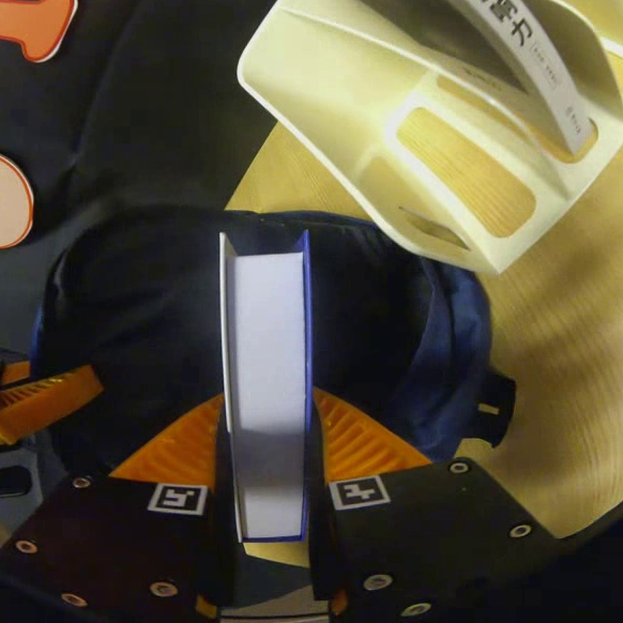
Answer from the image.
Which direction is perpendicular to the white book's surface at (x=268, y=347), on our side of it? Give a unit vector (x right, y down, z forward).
x=0.12, y=0.00, z=-0.99
